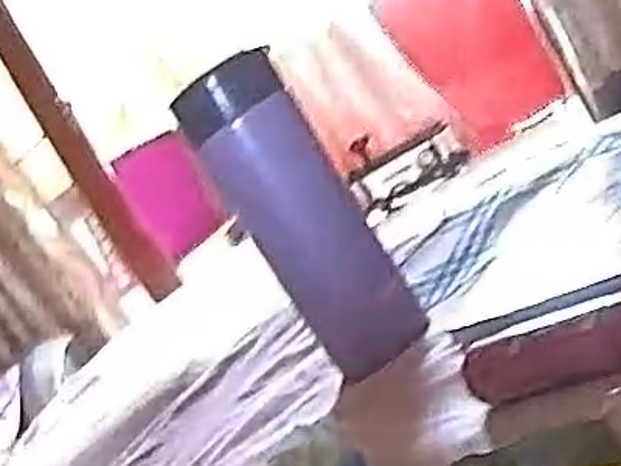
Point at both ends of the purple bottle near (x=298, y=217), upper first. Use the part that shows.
(x=210, y=71) and (x=391, y=362)
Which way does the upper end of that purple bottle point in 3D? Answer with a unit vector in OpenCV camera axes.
x=-0.55, y=-0.83, z=-0.09
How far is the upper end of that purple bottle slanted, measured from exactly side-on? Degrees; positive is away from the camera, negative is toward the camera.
-4
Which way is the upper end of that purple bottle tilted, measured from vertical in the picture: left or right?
left
